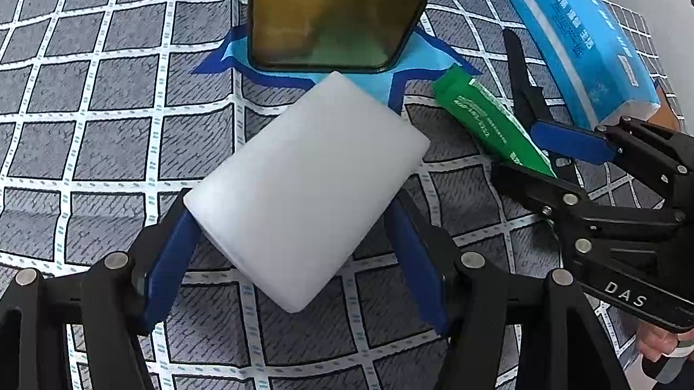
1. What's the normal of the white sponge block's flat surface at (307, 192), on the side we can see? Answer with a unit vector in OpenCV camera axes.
[0.28, -0.34, -0.90]
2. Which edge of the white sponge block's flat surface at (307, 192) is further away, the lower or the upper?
Upper.
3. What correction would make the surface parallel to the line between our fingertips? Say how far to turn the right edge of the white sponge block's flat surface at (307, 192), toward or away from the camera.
Turn it toward the camera by 7 degrees.
